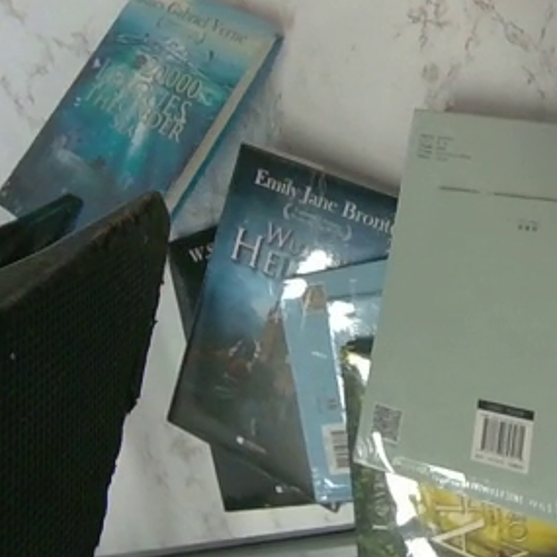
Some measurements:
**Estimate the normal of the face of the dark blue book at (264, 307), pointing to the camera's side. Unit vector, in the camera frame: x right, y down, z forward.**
x=-0.52, y=0.13, z=-0.84

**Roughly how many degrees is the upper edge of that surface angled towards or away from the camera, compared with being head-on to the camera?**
11 degrees towards the camera

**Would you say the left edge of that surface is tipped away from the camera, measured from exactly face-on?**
yep

